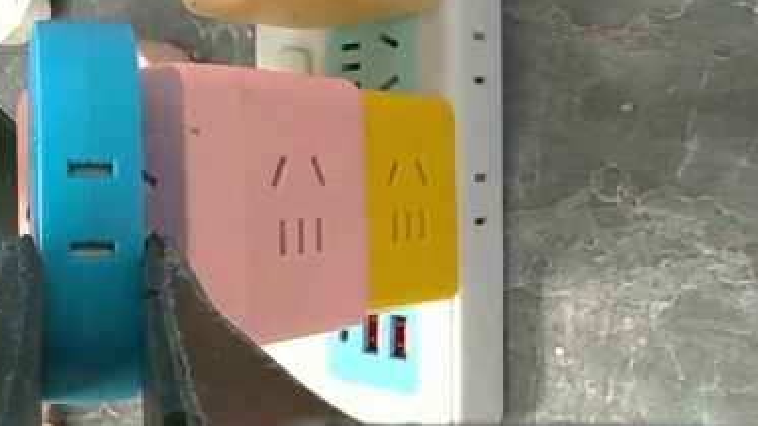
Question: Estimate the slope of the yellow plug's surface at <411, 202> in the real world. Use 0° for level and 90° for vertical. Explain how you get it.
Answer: Normal (right, down, forward): x=0.84, y=0.04, z=-0.54
Up: x=-0.57, y=0.03, z=-0.82
Result: 88°

